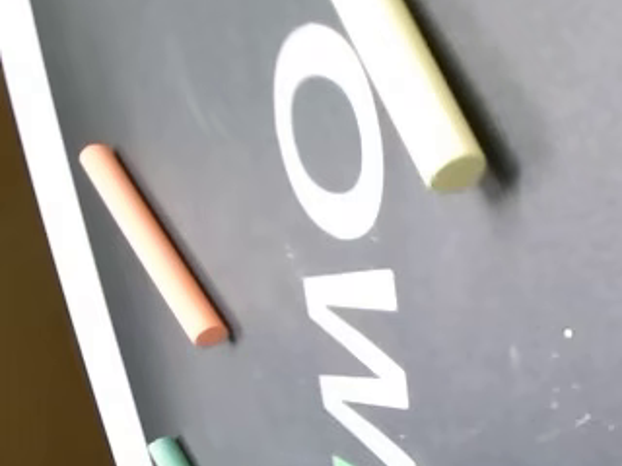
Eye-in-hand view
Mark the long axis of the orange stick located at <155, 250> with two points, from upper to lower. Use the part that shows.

<91, 145> and <214, 344>

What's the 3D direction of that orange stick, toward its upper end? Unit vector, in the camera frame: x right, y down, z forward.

x=-0.42, y=-0.65, z=0.63

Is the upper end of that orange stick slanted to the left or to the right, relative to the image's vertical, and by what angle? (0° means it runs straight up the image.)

32° left

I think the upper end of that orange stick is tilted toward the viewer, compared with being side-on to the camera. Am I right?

no

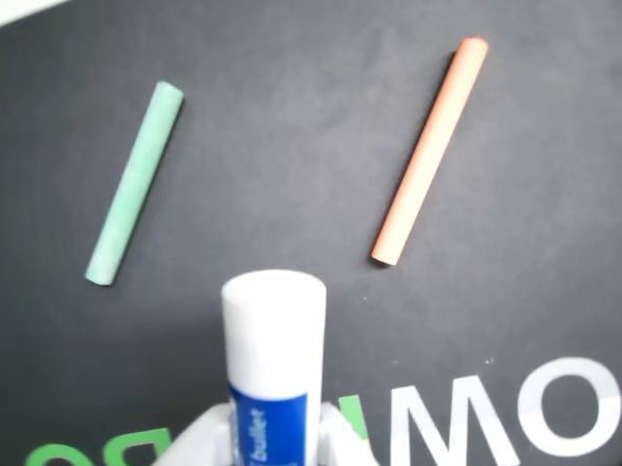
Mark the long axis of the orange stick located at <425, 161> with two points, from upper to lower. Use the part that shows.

<477, 37> and <382, 261>

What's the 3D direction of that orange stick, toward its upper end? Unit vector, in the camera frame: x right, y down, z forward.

x=0.35, y=-0.93, z=-0.10

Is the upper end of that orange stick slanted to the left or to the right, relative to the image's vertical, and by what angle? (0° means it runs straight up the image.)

23° right

